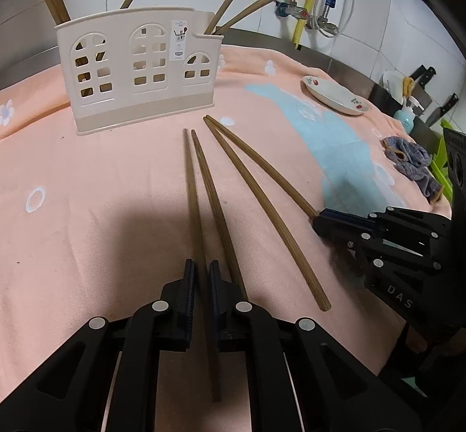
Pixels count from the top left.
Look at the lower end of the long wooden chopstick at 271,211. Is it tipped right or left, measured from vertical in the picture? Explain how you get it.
Ends: lower 327,310; upper 203,118
Result: Right
